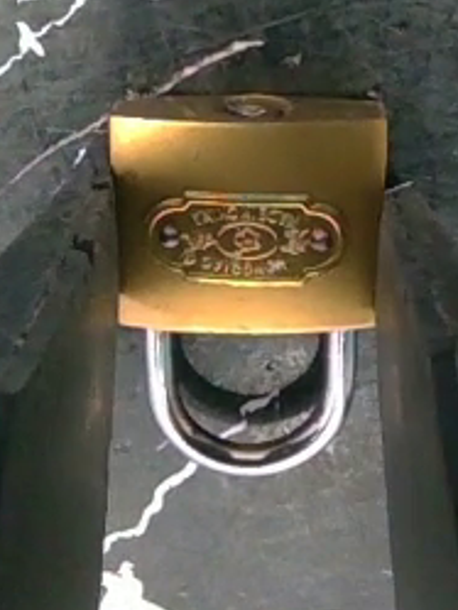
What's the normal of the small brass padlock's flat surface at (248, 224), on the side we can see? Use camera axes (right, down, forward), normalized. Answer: [-0.07, 0.40, -0.91]
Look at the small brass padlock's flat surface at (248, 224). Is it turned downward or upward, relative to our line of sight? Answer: Downward
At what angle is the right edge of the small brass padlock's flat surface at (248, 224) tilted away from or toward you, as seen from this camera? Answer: Toward me by 3 deg
